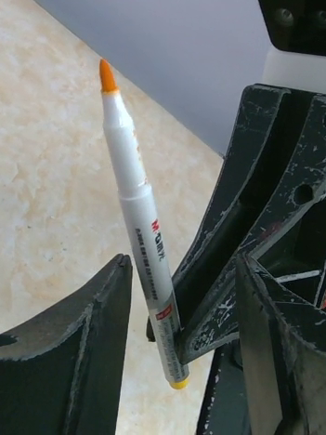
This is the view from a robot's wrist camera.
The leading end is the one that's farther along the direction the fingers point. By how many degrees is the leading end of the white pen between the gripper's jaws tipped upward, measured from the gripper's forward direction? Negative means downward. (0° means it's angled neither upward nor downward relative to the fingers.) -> 74
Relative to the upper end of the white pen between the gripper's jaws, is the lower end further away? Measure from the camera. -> Yep
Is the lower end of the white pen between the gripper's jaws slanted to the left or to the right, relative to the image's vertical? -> Right
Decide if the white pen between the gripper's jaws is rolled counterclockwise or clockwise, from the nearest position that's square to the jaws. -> CCW
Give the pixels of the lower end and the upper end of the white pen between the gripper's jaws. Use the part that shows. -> <180, 388> and <104, 59>
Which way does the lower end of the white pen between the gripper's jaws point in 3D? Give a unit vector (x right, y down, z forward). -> x=0.16, y=0.81, z=0.56
